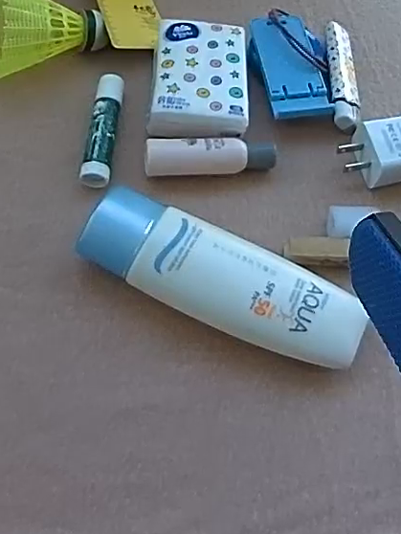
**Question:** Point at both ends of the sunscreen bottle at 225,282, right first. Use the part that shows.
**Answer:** 361,344 and 91,213

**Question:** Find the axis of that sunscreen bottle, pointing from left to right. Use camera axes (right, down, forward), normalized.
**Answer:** (0.89, 0.46, -0.02)

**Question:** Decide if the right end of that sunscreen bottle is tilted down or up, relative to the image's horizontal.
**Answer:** Down.

